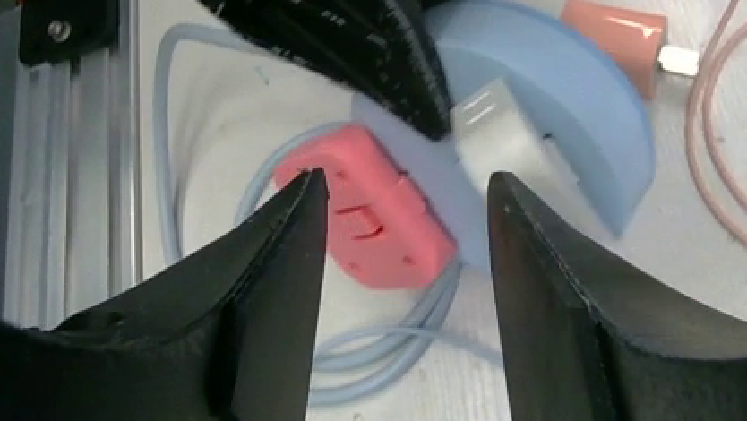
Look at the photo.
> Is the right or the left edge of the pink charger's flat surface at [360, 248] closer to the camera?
Right
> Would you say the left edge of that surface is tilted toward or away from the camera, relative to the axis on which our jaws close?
Away
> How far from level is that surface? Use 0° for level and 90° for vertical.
54 degrees
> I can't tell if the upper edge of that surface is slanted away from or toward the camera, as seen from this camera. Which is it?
Toward
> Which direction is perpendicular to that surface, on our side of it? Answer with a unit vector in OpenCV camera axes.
(-0.51, 0.64, -0.57)
